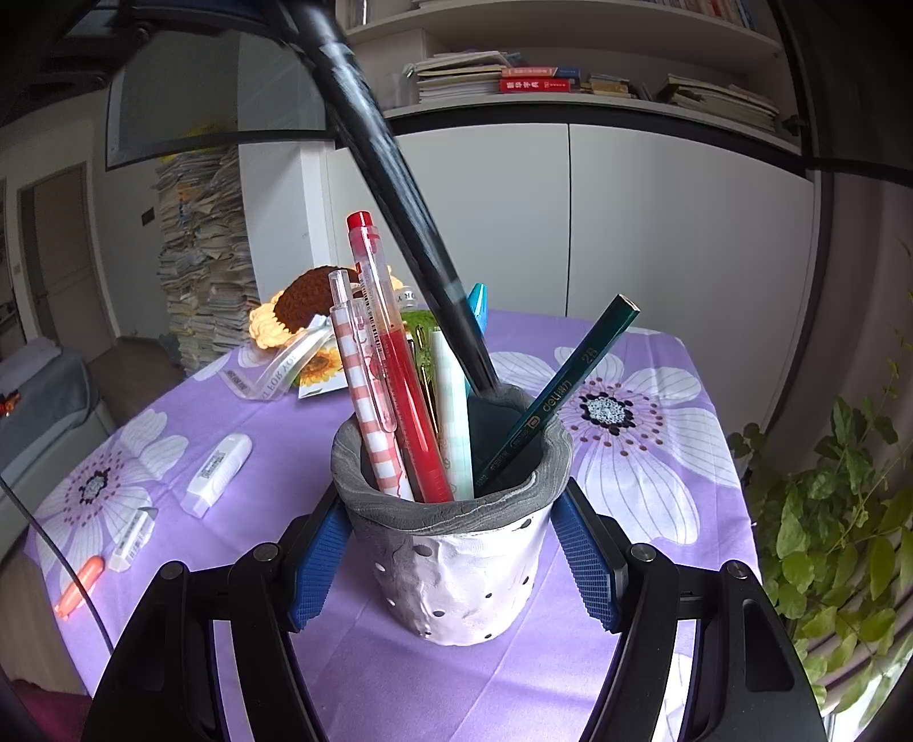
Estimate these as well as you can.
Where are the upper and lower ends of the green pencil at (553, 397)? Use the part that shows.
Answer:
(629, 300) and (471, 490)
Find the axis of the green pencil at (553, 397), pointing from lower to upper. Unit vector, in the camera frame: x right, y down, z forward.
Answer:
[0.45, -0.73, -0.52]
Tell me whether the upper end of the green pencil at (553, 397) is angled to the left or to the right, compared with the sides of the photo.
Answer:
to the right
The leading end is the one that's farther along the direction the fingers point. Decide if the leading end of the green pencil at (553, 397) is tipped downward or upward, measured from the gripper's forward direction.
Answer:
downward
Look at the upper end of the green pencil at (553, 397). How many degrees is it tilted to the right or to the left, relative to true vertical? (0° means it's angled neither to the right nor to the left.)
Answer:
to the right by 30 degrees
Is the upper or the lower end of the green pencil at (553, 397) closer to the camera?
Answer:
the upper end
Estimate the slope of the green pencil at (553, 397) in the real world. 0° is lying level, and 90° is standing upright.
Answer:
60 degrees
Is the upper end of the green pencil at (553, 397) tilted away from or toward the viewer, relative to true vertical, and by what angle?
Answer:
away from the viewer by 1 degree
